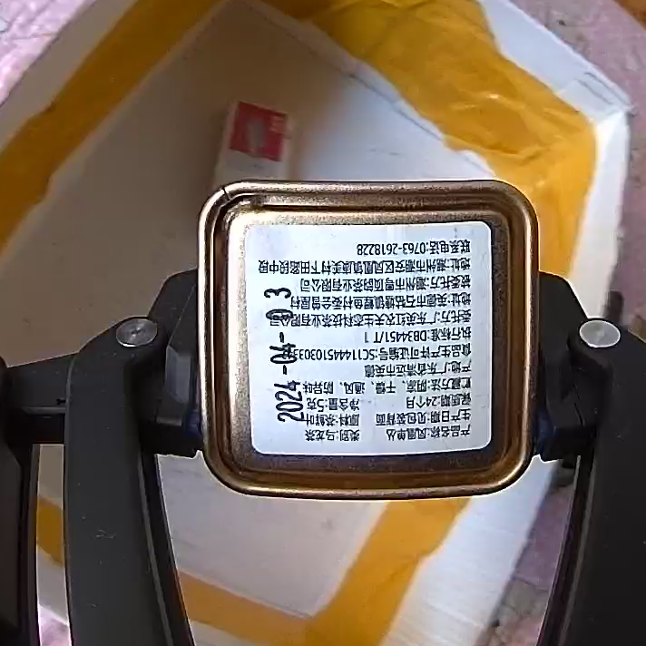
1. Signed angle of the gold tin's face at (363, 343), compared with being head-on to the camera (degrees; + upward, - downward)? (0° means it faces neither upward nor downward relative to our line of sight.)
-11
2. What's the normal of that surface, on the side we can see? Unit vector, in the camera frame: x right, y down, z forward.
(-0.02, 0.16, -0.99)
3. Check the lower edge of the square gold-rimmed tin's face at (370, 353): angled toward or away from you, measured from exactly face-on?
Away from me.
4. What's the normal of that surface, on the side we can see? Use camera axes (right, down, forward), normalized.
(-0.02, 0.15, -0.99)
